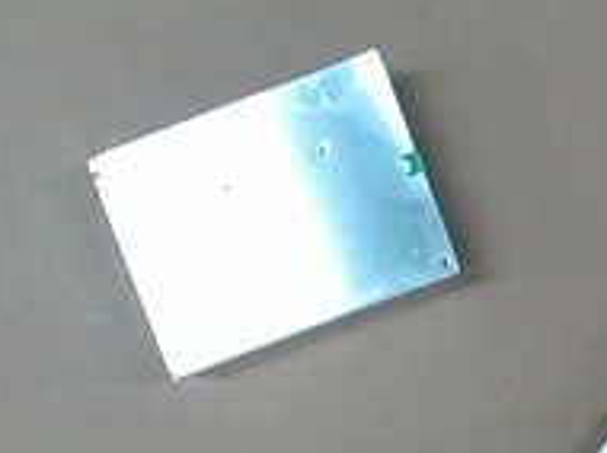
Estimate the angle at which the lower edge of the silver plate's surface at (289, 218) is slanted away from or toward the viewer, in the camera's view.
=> 4 degrees toward the viewer
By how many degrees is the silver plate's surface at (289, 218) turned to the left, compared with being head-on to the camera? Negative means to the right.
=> 7
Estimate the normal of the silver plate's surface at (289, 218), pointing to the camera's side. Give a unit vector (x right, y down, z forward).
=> x=-0.12, y=-0.06, z=-0.99
